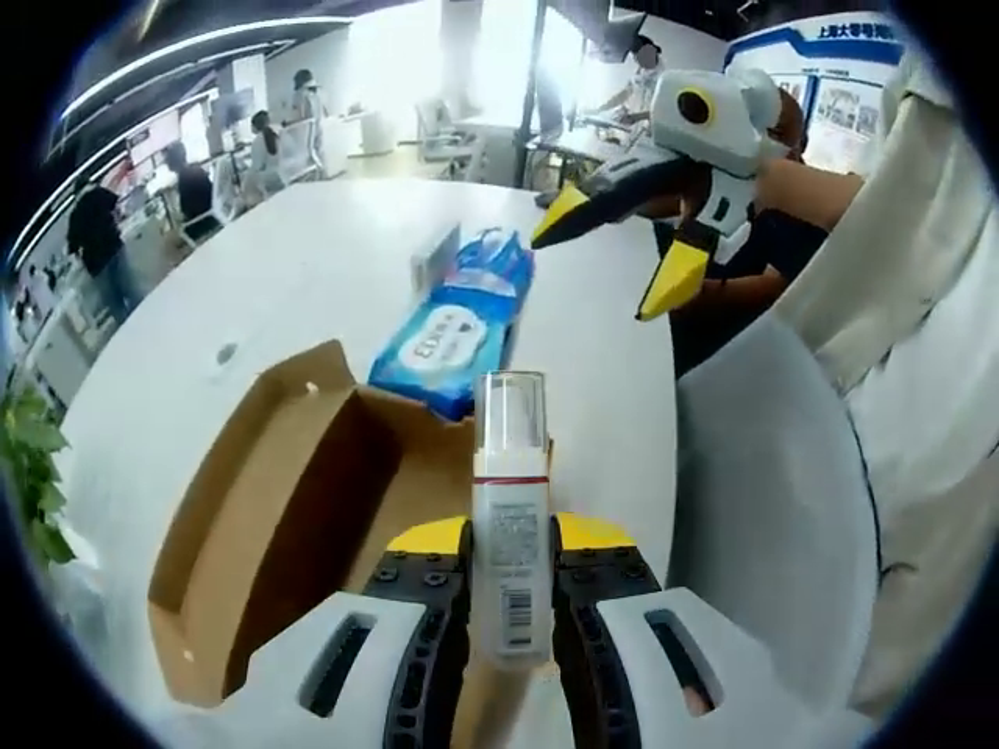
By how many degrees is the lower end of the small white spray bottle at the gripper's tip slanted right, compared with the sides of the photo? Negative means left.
1
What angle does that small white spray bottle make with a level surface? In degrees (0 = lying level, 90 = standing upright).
19°
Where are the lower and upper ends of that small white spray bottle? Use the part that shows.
[513, 668] and [509, 371]
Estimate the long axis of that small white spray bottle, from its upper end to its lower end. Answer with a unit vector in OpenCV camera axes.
(0.00, 0.93, -0.36)
